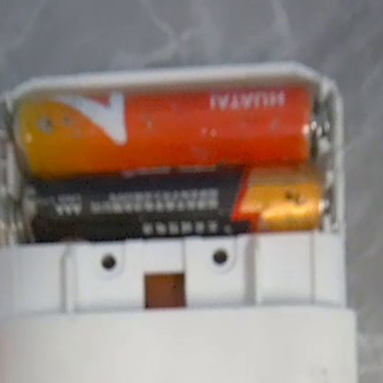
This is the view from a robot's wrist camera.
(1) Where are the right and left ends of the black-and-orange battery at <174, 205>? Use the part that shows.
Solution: <324, 195> and <25, 215>
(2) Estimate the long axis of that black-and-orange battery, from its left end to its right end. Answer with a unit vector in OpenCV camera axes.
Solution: x=1.00, y=-0.06, z=-0.02
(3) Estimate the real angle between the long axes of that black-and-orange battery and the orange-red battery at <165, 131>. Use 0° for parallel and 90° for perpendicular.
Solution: 2 degrees.
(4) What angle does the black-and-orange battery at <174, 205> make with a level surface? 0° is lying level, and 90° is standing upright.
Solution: 5 degrees.
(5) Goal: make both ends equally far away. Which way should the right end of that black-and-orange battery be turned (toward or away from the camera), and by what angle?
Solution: Turn it 3 degrees away from the camera.
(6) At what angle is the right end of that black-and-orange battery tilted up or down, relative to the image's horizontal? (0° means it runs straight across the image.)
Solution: 4 degrees up.
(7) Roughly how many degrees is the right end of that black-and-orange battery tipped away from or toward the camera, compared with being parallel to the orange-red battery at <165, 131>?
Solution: 1 degree away.
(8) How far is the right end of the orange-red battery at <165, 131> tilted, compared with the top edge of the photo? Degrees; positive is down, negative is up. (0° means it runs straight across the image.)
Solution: -2
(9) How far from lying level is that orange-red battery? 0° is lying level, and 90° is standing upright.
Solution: 5 degrees.
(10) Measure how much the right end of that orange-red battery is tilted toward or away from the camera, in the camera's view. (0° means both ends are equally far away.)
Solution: 5 degrees toward.
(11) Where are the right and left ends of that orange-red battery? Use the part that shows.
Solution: <314, 125> and <15, 136>
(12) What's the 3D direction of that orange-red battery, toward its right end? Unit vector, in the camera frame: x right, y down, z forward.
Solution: x=1.00, y=-0.02, z=-0.05
